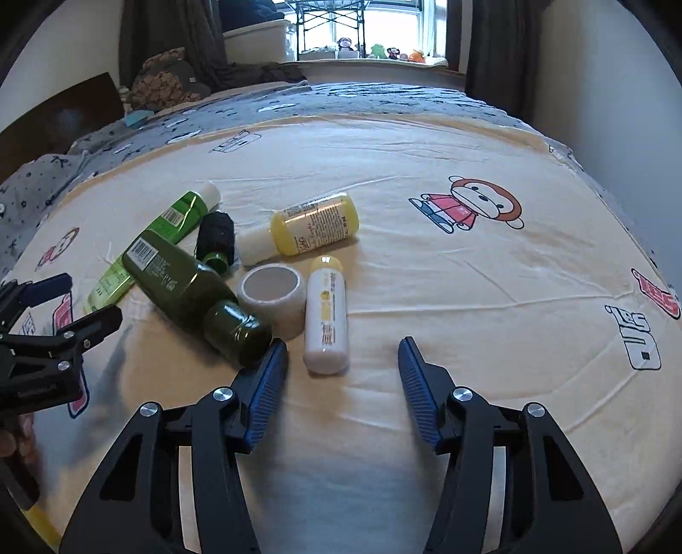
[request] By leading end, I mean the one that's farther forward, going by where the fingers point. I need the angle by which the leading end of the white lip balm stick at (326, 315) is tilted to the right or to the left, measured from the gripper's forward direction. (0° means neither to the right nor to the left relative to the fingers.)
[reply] To the left by 2 deg
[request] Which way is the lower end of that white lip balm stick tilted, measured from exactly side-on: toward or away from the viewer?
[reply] Toward the viewer
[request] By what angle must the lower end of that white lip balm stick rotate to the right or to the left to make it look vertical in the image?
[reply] 0 deg
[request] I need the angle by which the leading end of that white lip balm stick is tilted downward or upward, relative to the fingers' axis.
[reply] Upward by 34 deg
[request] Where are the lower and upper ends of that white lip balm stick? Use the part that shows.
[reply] (326, 374) and (326, 255)
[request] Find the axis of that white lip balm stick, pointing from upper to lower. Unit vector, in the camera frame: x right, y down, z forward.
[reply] [0.03, 0.74, -0.67]
